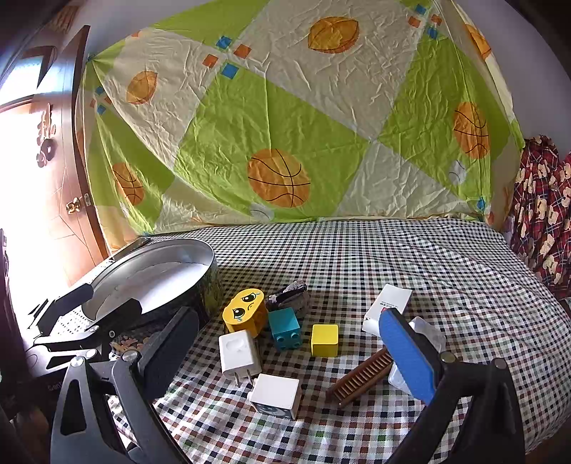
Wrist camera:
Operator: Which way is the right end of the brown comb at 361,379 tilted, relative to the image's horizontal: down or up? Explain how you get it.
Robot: Ends: right 391,354; left 329,401
Result: Up.
